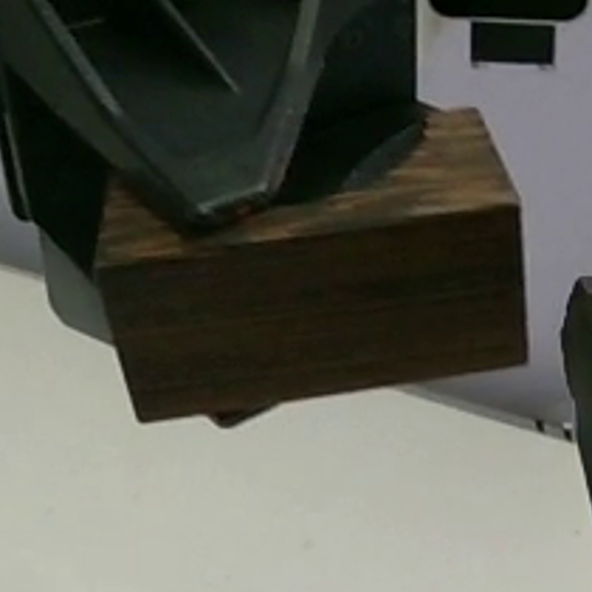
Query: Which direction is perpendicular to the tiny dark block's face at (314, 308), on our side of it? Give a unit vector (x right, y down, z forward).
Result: (0.05, 0.53, -0.85)
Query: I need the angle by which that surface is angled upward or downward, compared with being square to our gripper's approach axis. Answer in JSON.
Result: {"direction": "up", "degrees": 25}
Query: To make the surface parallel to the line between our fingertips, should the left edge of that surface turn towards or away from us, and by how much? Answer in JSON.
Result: {"turn": "away", "degrees": 3}
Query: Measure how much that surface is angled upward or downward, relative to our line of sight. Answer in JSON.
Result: {"direction": "down", "degrees": 33}
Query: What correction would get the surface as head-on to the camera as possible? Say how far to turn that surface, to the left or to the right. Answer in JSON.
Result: {"turn": "left", "degrees": 4}
